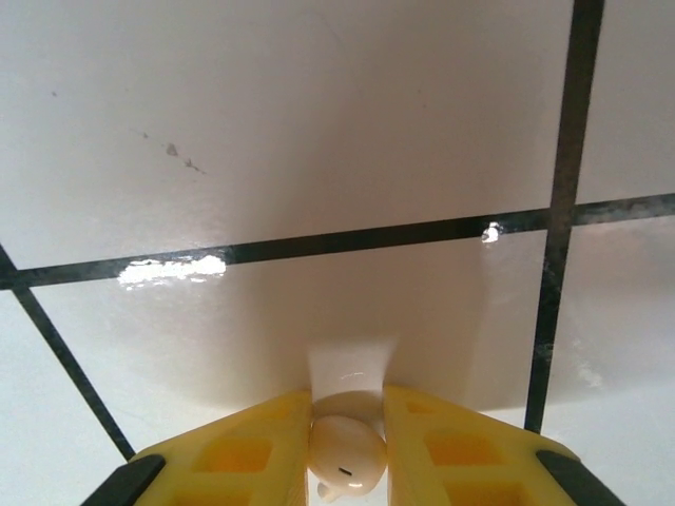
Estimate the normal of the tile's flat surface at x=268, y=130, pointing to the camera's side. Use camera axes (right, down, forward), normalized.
[-0.04, 0.51, -0.86]
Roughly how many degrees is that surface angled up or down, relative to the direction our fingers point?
Down by 5 degrees
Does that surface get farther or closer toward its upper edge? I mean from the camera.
Closer
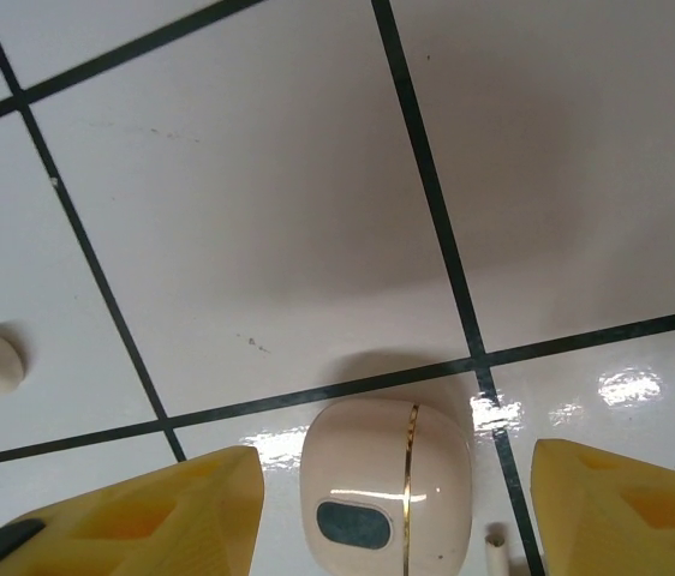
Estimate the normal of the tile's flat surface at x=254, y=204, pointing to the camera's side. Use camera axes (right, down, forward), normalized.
[-0.27, 0.27, -0.92]
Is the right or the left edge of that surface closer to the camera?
Right
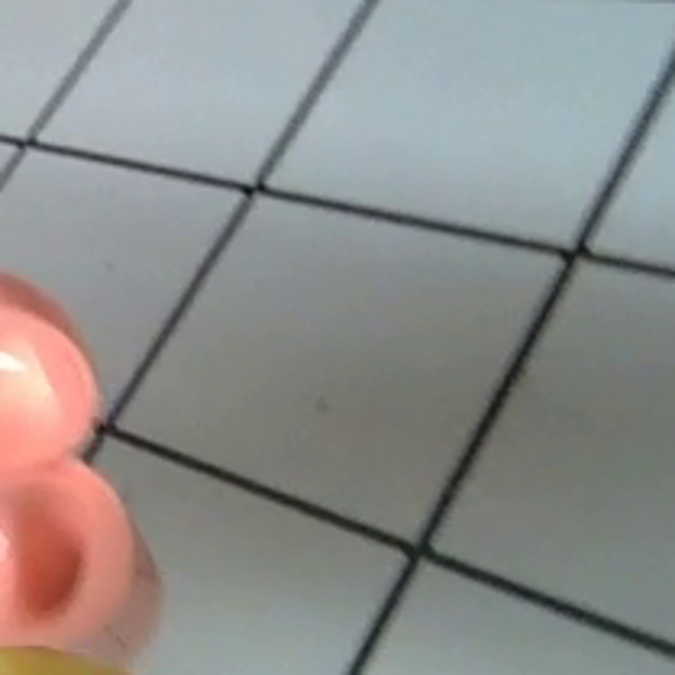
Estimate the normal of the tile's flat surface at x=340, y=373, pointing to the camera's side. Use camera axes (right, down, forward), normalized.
[-0.22, -0.55, -0.81]
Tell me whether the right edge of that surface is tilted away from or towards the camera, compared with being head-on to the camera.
Towards
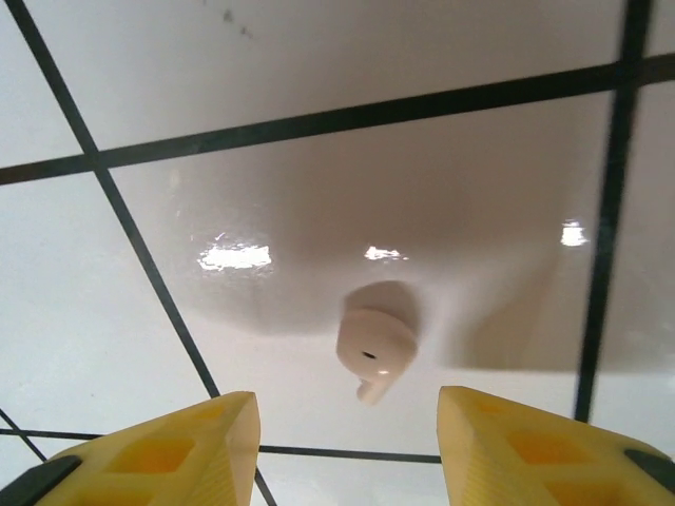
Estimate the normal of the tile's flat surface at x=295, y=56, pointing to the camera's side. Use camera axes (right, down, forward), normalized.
[-0.19, 0.53, -0.83]
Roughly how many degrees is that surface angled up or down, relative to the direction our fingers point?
Down by 6 degrees
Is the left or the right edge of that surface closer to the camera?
Right
